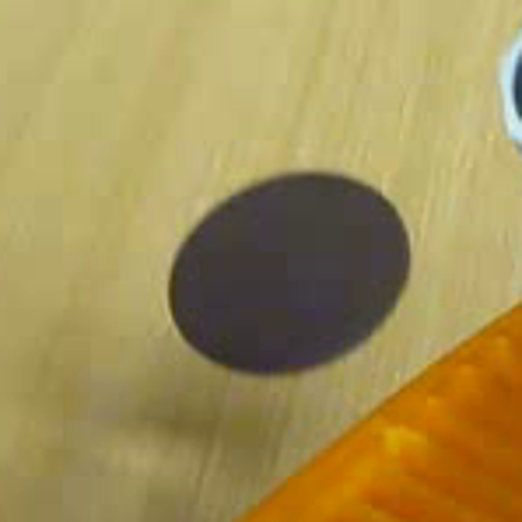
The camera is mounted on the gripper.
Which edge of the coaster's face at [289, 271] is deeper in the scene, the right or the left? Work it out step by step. Normal (right, down, forward): [-0.45, -0.45, -0.77]
Result: The left edge.
